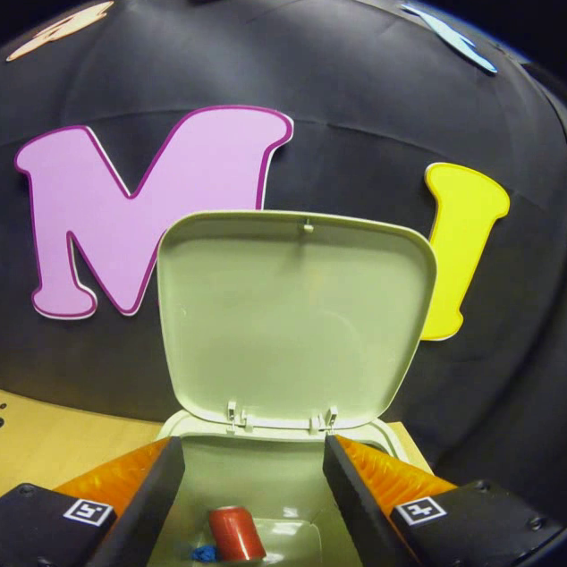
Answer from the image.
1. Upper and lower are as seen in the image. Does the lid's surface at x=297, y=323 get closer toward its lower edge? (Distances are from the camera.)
no
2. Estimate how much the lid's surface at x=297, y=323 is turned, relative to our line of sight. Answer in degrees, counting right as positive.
7
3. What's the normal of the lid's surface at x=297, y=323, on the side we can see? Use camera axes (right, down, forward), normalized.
(0.06, 0.24, -0.97)
